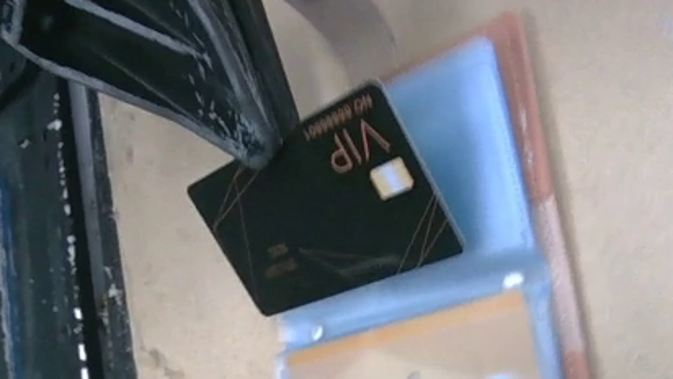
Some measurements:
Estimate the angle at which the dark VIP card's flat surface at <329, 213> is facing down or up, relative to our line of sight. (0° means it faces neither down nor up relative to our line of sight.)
22° down
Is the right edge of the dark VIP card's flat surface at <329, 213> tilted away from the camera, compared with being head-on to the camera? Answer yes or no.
no
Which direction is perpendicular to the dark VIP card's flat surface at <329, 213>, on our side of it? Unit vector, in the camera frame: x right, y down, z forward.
x=-0.41, y=0.31, z=-0.86
